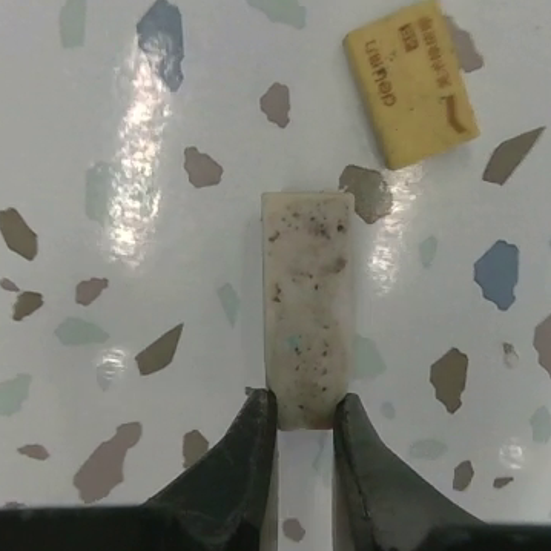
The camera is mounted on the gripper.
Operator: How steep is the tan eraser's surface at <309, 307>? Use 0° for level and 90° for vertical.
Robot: 19 degrees
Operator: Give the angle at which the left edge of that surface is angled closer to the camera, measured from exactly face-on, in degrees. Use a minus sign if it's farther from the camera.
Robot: -2
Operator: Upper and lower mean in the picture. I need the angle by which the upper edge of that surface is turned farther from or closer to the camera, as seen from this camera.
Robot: farther by 4 degrees
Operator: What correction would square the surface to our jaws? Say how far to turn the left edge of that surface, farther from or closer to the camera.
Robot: turn it closer to the camera by 2 degrees
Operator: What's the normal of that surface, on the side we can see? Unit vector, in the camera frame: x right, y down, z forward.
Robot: [-0.09, -0.12, -0.99]
